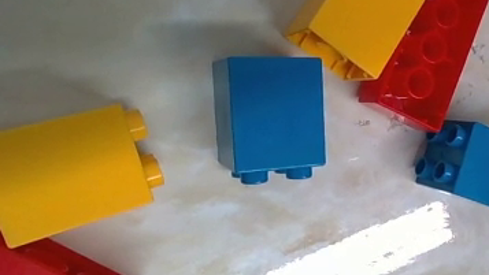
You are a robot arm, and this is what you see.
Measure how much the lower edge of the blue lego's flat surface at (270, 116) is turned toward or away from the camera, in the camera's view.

Away by 2 degrees.

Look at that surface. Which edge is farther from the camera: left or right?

Right.

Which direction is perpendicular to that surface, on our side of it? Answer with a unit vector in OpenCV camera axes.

x=0.20, y=0.07, z=-0.98

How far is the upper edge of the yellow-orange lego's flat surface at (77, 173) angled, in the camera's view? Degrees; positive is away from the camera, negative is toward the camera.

-6

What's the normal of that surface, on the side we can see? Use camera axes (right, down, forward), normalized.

x=0.20, y=0.05, z=-0.98

